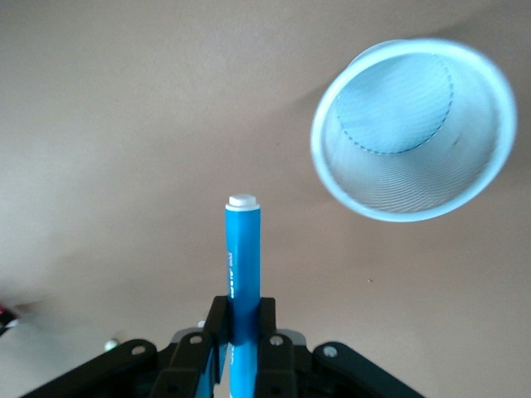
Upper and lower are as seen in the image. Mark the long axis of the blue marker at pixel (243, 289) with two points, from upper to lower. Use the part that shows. (245, 195) and (242, 397)
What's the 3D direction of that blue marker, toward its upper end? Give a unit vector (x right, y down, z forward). x=0.03, y=-0.99, z=-0.17
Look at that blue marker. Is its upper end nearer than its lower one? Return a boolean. true
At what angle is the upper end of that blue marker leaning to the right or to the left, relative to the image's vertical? right by 1 degree
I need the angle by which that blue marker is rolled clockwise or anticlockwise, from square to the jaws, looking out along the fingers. clockwise by 2 degrees
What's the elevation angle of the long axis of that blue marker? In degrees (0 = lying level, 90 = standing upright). 19 degrees
